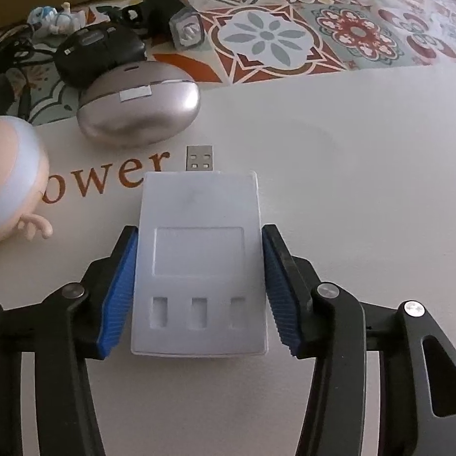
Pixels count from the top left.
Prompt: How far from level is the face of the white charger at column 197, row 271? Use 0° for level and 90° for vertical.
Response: 2°

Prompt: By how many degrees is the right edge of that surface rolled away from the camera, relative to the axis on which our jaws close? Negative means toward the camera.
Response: -2

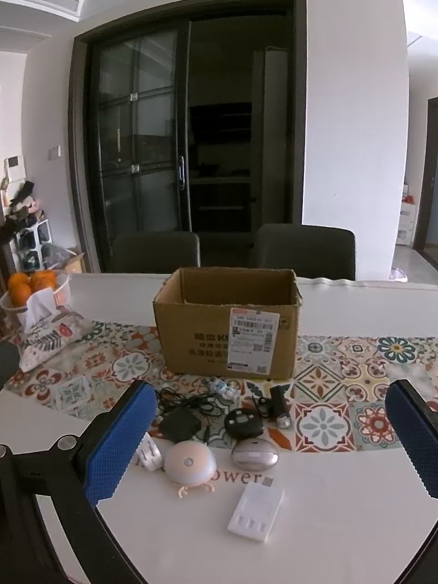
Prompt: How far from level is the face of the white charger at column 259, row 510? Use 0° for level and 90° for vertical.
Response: 3°

